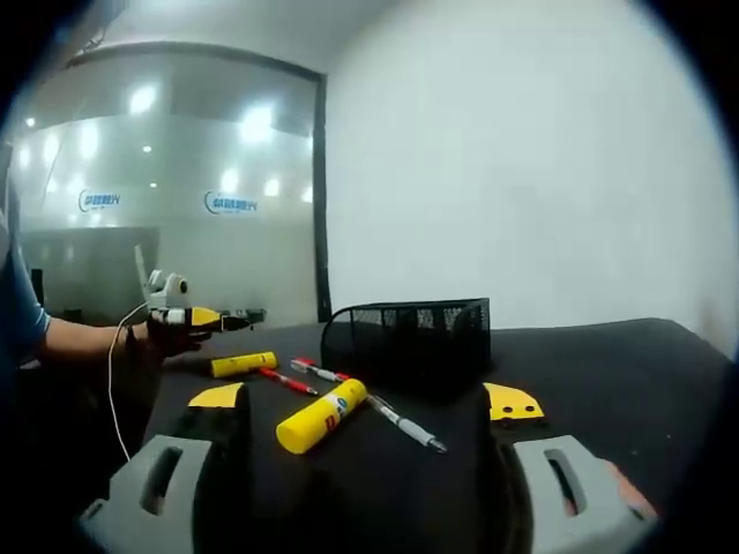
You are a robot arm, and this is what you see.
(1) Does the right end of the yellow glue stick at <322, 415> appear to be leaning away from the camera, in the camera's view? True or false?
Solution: True
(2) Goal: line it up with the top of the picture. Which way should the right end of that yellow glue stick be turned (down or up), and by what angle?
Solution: Turn it down by 37 deg
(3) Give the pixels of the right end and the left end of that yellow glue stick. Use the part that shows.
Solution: <362, 384> and <281, 444>
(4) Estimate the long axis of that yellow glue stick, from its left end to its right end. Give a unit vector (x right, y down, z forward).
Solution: x=0.41, y=0.01, z=0.91
